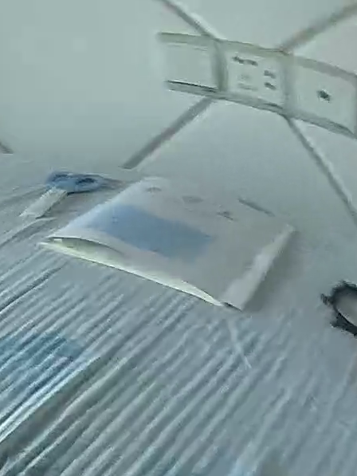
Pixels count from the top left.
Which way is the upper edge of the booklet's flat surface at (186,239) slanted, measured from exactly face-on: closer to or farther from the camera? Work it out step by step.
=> Normal (right, down, forward): [0.12, -0.86, -0.49]
Result: Farther.
